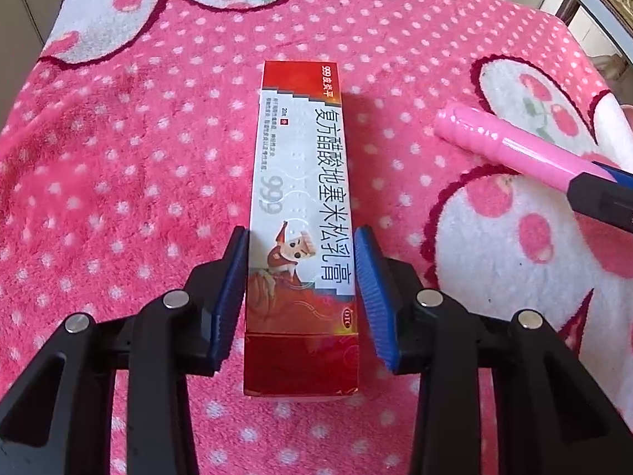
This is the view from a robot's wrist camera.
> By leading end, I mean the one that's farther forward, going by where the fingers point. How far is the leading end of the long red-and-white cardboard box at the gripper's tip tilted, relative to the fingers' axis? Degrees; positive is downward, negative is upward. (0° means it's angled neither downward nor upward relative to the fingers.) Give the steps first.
Ends: upper 296,60; lower 303,397
Axis, lower to upper (right, down, forward): [-0.04, -0.94, 0.34]
Fingers: [-0.04, -0.50, 0.87]
Result: -40
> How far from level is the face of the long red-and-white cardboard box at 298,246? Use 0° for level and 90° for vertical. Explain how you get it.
Normal (right, down, forward): [0.11, -0.34, -0.93]
Up: [0.14, -0.33, -0.93]
Result: 2 degrees
